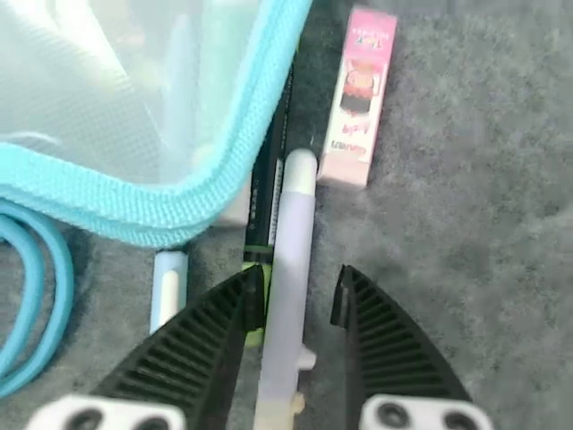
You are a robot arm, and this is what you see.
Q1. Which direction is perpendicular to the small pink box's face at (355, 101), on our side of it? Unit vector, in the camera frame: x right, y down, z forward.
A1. (0.07, -0.11, -0.99)

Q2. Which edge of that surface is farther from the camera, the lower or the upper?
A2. The upper edge.

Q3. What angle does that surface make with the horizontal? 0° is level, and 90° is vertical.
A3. 1°.

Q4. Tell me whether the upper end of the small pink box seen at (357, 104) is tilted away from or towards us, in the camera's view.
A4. Away from us.

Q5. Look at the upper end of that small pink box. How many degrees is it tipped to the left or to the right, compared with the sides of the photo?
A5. 12° to the right.

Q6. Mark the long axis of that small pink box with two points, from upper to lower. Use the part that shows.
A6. (376, 9) and (340, 187)

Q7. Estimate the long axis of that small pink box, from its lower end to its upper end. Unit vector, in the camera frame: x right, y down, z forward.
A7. (0.21, -0.97, 0.12)

